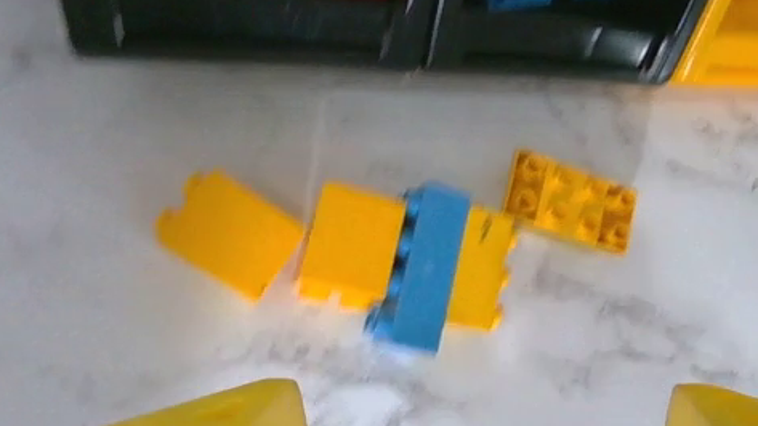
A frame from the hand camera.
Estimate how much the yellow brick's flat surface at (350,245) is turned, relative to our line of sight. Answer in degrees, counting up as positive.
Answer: 6
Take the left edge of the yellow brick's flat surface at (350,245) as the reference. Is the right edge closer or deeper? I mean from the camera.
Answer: Deeper.
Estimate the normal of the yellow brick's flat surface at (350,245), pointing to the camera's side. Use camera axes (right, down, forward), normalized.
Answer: [0.22, -0.14, -0.96]
